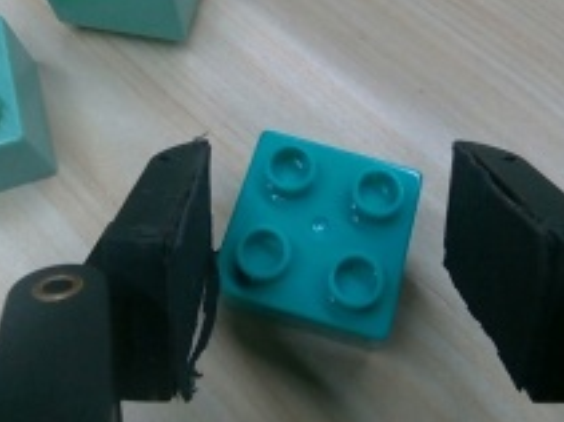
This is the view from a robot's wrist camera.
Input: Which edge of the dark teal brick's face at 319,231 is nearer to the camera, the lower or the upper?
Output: Lower.
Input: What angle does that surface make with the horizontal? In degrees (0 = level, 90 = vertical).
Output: 2°.
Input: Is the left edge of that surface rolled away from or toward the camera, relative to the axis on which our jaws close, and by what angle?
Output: 2° away.
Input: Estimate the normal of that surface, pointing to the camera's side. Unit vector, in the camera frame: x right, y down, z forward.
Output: [-0.03, -0.28, -0.96]
